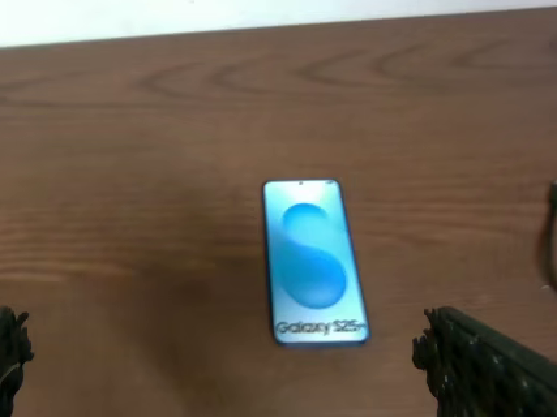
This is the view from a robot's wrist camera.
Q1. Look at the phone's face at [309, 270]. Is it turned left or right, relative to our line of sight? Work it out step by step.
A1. Normal (right, down, forward): (0.07, -0.54, -0.84)
Result: right

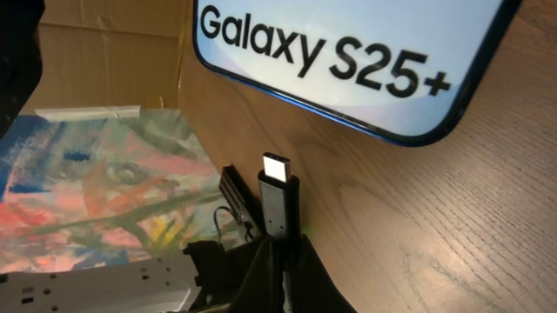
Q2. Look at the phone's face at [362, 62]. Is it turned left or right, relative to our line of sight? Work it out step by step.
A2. Normal (right, down, forward): (-0.60, 0.22, -0.77)
Result: left

